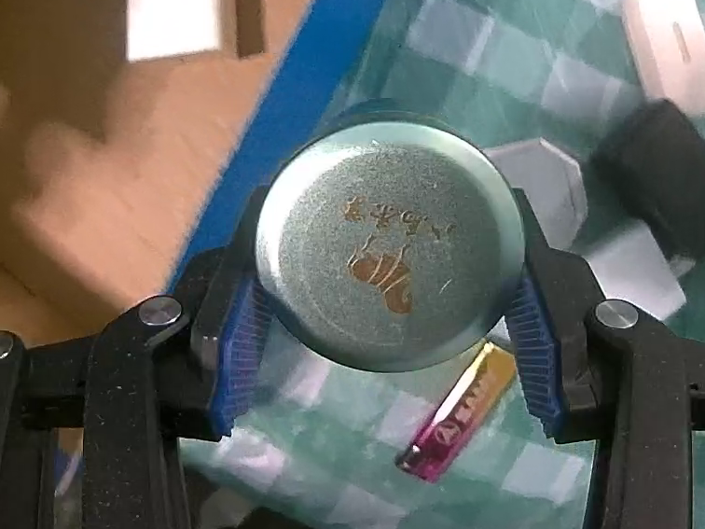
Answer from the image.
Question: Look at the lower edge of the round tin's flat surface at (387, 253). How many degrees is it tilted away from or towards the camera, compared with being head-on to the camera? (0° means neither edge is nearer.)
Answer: away from the camera by 7°

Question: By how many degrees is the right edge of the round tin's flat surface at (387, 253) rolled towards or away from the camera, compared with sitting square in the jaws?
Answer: towards the camera by 2°

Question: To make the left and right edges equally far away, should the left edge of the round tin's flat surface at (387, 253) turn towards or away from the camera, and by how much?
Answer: turn it towards the camera by 2°

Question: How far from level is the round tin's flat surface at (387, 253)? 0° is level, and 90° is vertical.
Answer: 1°

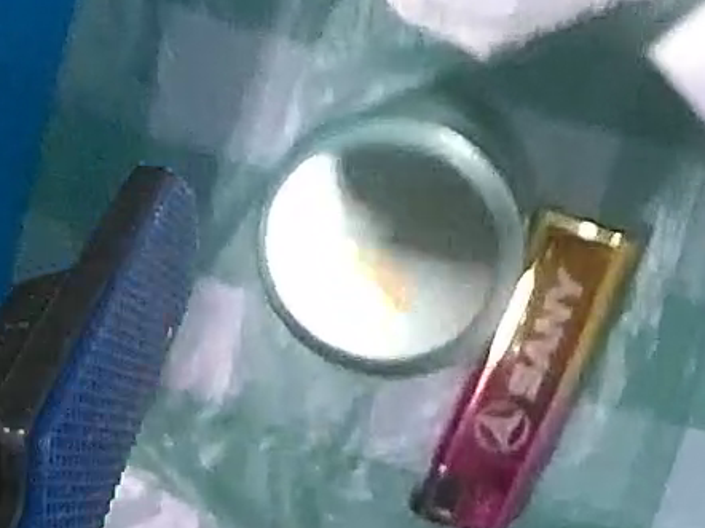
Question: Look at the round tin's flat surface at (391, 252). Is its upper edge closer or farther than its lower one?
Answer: closer

